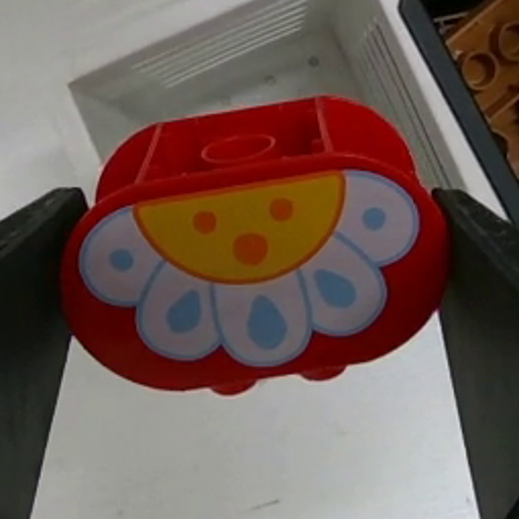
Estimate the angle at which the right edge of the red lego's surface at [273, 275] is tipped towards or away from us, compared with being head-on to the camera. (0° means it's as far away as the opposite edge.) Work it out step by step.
Normal (right, down, forward): x=0.02, y=0.42, z=-0.91
Result: away from us by 3 degrees

